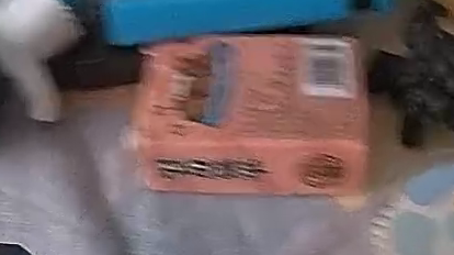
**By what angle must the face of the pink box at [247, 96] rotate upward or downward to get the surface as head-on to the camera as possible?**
Turn it downward by 43 degrees

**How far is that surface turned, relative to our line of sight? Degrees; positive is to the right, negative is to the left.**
-3

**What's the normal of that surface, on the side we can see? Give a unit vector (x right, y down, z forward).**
(-0.06, -0.65, -0.76)

